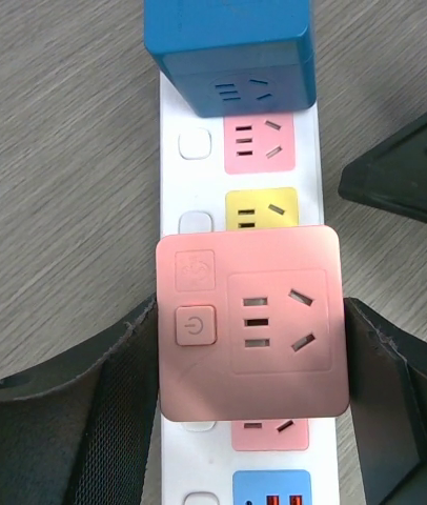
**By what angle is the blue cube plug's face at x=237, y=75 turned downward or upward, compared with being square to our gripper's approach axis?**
33° downward

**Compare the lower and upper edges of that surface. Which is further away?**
the lower edge

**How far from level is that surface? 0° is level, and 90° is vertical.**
90°

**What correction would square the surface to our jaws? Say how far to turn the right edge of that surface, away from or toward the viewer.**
turn it 4° toward the viewer

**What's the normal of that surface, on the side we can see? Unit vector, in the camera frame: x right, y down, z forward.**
(0.05, 0.99, -0.13)

